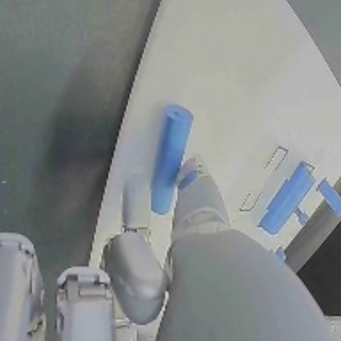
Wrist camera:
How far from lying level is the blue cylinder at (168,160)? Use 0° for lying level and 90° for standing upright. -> 2°.
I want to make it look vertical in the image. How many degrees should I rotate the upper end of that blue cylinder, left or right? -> Turn it 13° left.
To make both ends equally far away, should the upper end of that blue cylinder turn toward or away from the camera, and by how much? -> Turn it 32° away from the camera.
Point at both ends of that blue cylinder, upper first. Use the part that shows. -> (181,106) and (157,213)
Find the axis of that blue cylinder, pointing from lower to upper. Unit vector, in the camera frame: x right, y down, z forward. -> [0.24, -0.81, -0.53]
